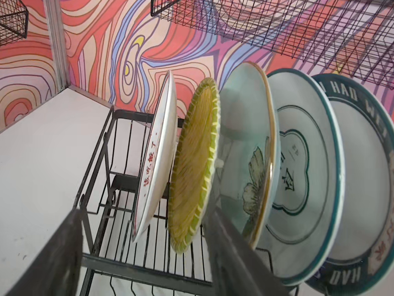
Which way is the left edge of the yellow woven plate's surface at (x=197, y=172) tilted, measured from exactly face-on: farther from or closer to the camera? farther
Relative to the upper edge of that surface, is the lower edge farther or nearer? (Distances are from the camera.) nearer
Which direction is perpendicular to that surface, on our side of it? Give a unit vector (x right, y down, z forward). x=-0.94, y=-0.25, z=-0.22
